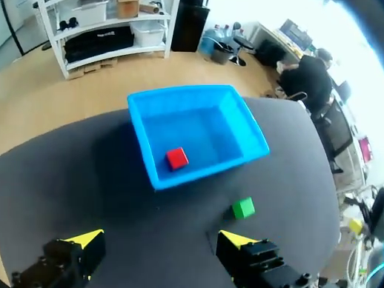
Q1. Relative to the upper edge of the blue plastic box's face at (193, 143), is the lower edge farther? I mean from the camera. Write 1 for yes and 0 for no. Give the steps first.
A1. Normal (right, down, forward): [0.30, -0.42, -0.86]
Result: 0

